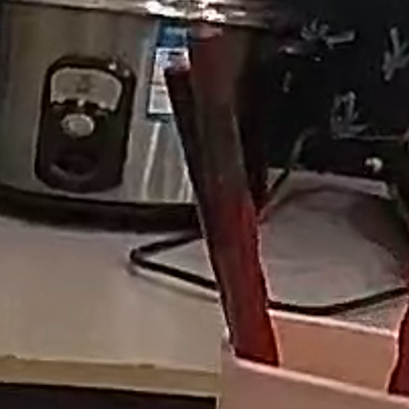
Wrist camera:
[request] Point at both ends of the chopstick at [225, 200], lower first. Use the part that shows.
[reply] [260, 368] and [191, 33]
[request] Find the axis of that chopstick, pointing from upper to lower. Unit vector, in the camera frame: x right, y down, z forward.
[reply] (0.19, 0.87, 0.45)
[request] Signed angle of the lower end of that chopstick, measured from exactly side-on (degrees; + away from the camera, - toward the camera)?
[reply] 27
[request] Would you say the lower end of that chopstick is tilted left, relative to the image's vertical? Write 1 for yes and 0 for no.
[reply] 0
